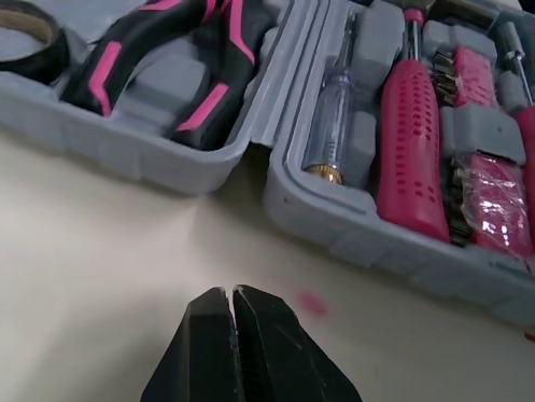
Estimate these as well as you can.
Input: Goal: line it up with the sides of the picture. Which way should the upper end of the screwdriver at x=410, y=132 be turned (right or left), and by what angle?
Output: Turn it left by 1 degree.
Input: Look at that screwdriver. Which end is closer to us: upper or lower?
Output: Lower.
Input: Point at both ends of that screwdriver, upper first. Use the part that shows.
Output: x=411, y=8 and x=408, y=243
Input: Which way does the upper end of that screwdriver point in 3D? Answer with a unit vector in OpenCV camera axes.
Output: [0.20, -0.67, 0.72]
